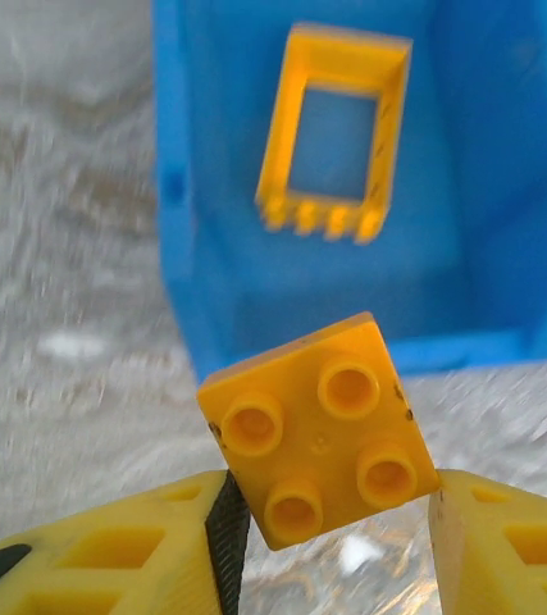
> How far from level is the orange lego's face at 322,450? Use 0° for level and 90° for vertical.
17°
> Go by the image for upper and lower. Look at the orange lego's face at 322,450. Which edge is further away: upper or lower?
lower
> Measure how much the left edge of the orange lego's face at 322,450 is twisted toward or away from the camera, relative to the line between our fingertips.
1° toward
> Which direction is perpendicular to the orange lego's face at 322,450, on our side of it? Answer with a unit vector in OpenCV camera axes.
x=-0.10, y=0.12, z=-0.99
